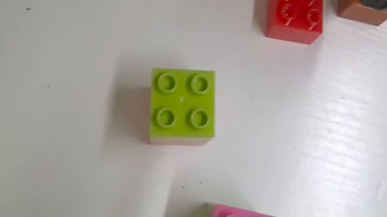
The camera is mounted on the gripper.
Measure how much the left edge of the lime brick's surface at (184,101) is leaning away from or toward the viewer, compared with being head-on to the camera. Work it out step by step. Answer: Normal (right, down, forward): [0.12, -0.16, -0.98]
Result: Toward the viewer by 6°
